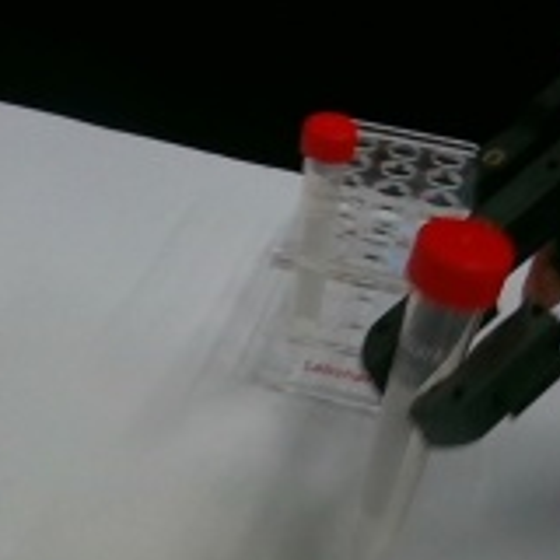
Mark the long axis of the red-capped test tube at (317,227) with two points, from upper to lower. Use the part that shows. (332,112) and (304,335)
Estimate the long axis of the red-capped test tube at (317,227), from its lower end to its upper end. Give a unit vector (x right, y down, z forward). [0.08, -0.85, -0.53]
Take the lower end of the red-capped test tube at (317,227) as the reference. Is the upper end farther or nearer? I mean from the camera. Nearer.
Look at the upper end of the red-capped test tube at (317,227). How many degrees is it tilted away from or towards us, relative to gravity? 1 degree away.
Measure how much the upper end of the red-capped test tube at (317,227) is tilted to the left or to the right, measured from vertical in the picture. 7 degrees right.
